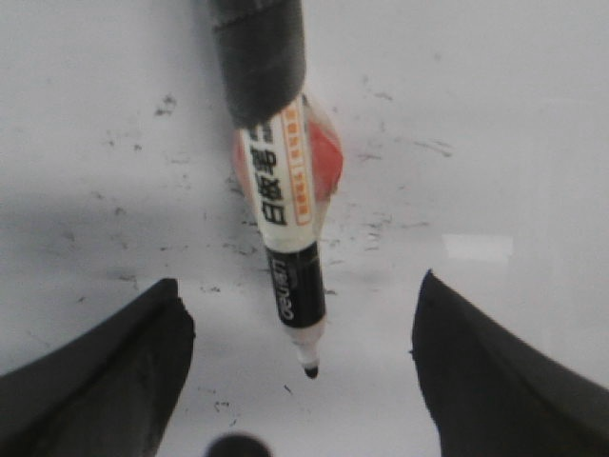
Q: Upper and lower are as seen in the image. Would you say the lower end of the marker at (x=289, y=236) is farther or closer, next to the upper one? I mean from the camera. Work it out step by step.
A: Ends: lower (x=309, y=378); upper (x=268, y=99)
Axis, upper to lower (right, down, forward): x=0.10, y=0.82, z=0.57
Result: Farther.
